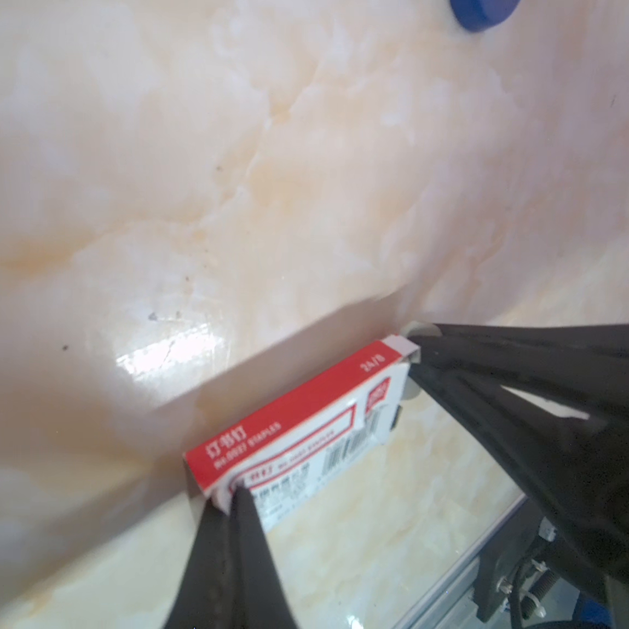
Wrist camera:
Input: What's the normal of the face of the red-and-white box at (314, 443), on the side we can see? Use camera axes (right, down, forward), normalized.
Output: x=0.68, y=0.40, z=-0.61
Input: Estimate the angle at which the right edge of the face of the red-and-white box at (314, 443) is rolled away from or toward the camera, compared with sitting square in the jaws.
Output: away from the camera by 31°
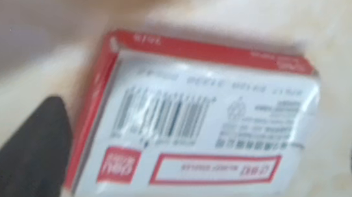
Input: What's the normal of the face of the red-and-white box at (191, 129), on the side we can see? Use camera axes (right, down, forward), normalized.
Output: x=0.31, y=0.59, z=-0.75
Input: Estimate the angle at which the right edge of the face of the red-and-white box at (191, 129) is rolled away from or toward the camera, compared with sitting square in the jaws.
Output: away from the camera by 21°
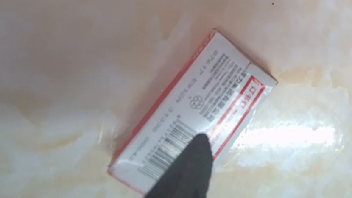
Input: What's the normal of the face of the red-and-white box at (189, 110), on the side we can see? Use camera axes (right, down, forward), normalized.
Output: x=-0.03, y=0.38, z=-0.93
